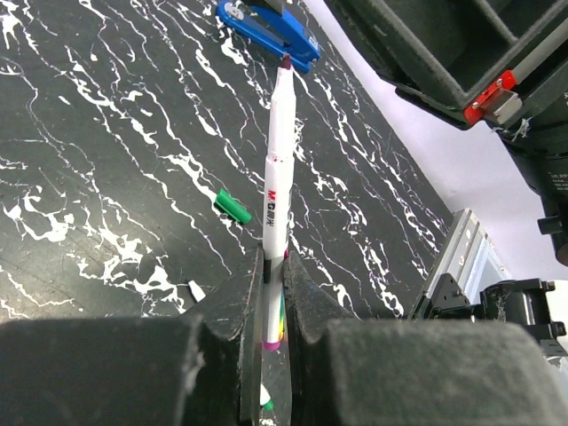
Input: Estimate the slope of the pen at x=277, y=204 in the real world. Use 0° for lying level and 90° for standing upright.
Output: 43 degrees.
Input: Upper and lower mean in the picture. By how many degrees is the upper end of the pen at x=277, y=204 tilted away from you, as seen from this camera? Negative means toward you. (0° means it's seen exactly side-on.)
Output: -30
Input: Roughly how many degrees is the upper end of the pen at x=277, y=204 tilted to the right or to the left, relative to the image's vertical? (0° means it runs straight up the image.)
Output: Right by 3 degrees.
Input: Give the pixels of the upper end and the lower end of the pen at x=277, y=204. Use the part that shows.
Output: x=286, y=55 and x=269, y=350
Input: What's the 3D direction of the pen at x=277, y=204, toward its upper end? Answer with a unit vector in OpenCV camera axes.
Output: x=0.06, y=-0.89, z=-0.45
